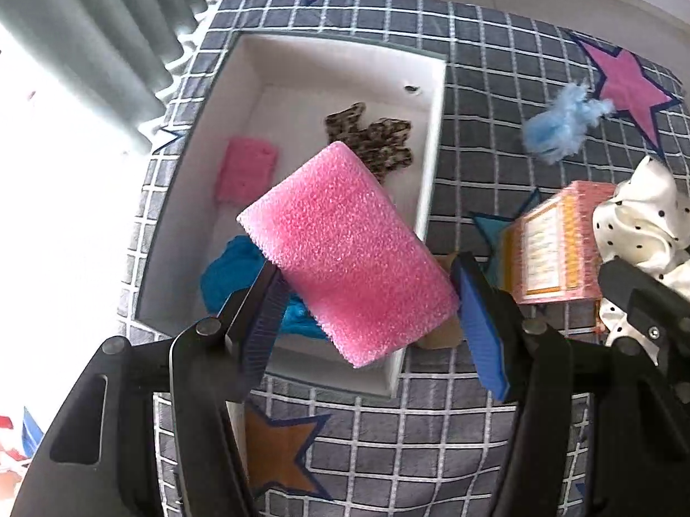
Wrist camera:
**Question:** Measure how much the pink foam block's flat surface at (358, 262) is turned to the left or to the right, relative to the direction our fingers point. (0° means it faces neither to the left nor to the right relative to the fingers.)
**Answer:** left by 1 degree

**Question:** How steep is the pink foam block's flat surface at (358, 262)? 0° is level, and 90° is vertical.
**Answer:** 18 degrees

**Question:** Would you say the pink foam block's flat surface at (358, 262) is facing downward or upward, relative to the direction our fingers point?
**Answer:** up

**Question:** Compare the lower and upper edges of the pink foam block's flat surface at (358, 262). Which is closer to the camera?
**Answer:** upper

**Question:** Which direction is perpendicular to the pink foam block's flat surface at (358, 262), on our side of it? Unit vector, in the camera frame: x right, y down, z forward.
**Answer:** [-0.09, 0.21, -0.97]

